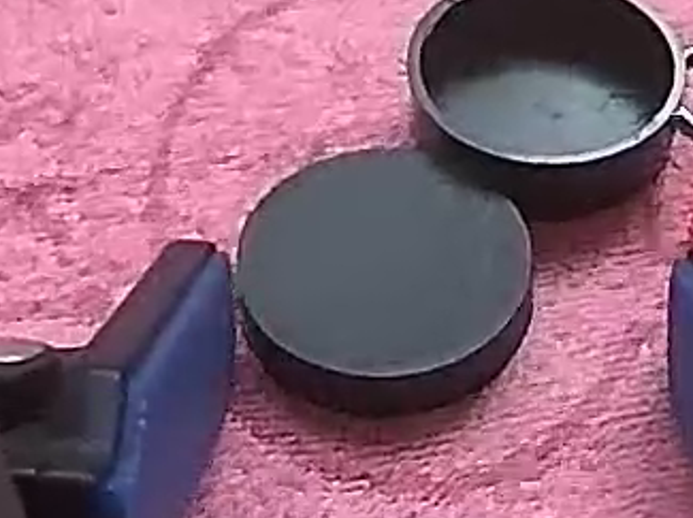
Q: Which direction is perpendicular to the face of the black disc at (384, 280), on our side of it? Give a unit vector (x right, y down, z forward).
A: x=-0.06, y=-0.64, z=-0.76
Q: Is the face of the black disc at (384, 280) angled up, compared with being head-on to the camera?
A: Yes.
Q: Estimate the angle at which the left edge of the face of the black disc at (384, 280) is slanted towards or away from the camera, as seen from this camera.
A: 4° away from the camera.
